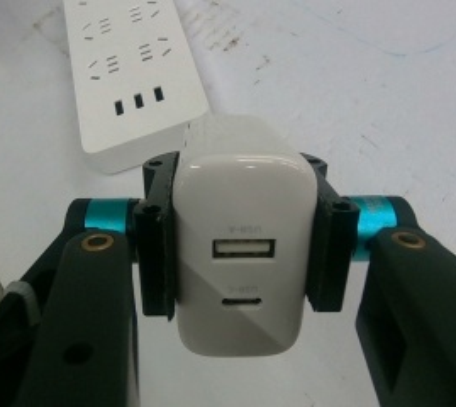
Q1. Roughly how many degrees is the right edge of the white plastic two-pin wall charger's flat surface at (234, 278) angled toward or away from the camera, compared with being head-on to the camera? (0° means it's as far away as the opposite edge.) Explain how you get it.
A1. Normal (right, down, forward): x=0.05, y=0.37, z=-0.93
Result: 4 deg away

